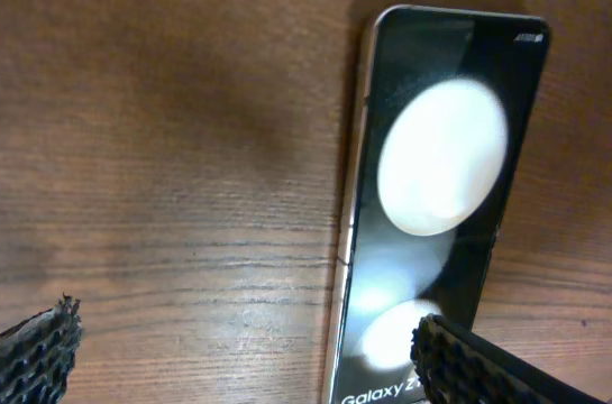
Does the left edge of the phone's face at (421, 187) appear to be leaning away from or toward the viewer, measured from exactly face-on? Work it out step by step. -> Normal (right, down, forward): x=0.42, y=0.32, z=-0.85
Result: Toward.
